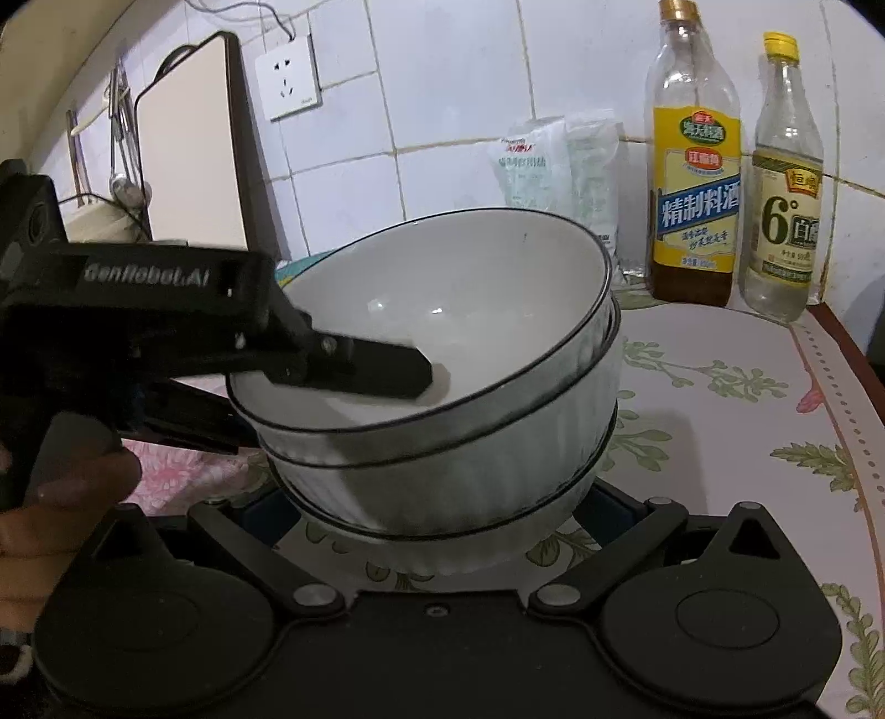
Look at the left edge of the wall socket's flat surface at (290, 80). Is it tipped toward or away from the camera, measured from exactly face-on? away
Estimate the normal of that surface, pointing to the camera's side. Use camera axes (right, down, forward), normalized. (-0.38, 0.51, -0.77)
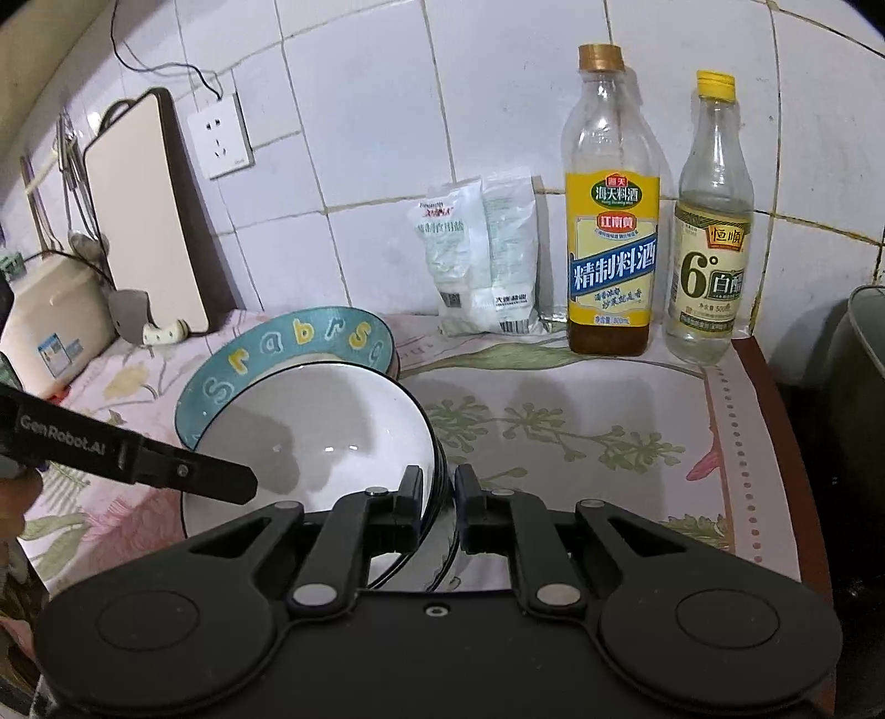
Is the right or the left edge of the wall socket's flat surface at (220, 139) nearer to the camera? right
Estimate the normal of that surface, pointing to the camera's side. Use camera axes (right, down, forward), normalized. (-0.29, 0.59, -0.76)
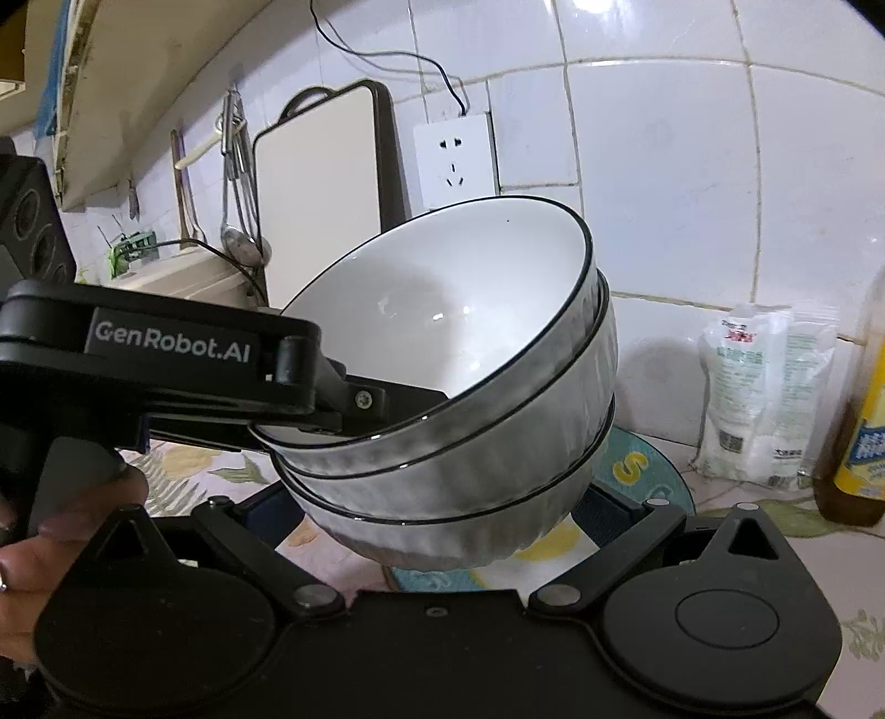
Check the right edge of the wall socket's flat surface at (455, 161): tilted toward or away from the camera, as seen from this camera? toward
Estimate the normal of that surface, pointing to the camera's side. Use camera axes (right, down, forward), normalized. (-0.58, 0.40, -0.71)
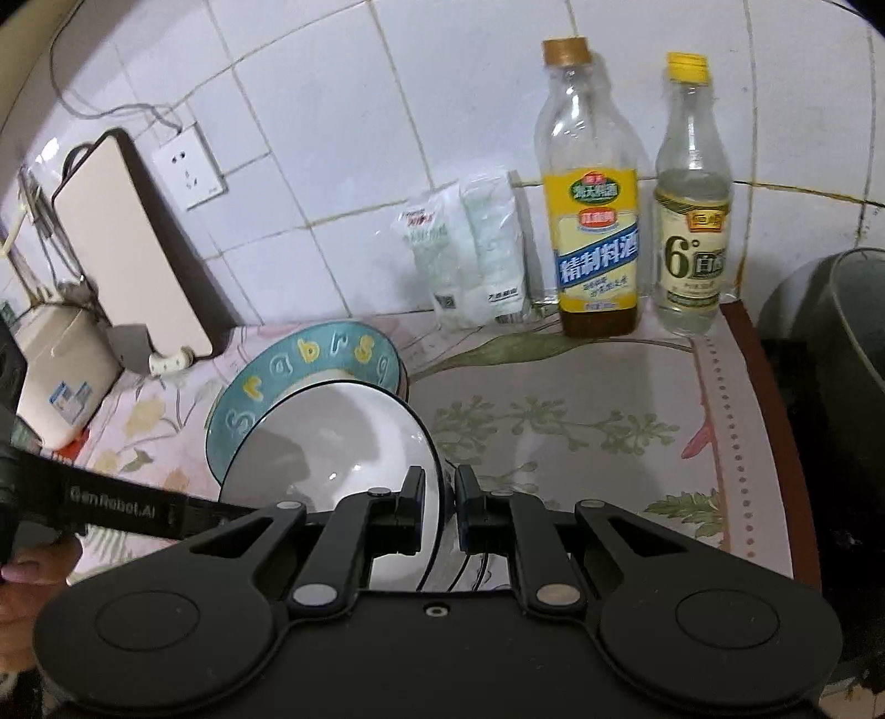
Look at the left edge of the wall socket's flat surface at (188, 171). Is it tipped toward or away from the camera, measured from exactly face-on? away
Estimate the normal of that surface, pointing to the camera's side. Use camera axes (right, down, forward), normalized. (-0.19, 0.71, -0.68)
